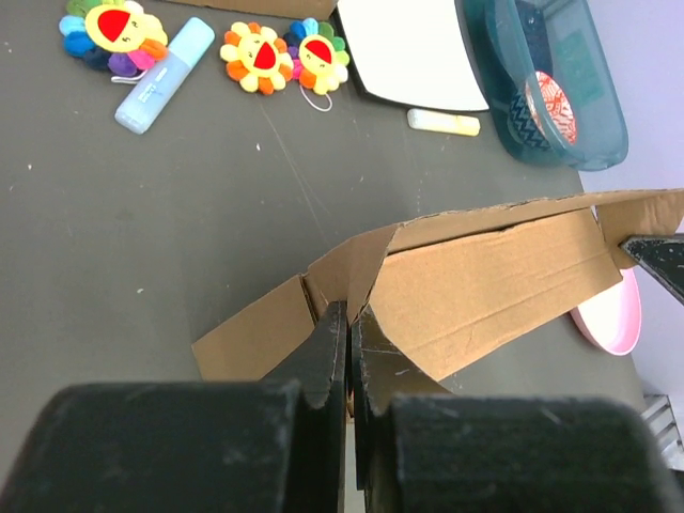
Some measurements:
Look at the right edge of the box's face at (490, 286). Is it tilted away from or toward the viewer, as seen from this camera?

away

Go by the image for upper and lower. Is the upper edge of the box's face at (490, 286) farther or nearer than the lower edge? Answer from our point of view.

farther

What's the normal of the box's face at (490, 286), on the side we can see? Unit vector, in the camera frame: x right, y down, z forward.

[0.53, -0.28, -0.80]

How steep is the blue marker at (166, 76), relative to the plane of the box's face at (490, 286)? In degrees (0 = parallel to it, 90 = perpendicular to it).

6°

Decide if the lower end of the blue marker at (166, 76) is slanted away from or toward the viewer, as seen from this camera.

toward

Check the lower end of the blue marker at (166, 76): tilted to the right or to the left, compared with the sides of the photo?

left

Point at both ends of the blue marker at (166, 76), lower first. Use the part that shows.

(125, 127) and (207, 24)

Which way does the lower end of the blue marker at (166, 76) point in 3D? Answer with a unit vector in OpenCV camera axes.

[-0.35, 0.84, -0.41]

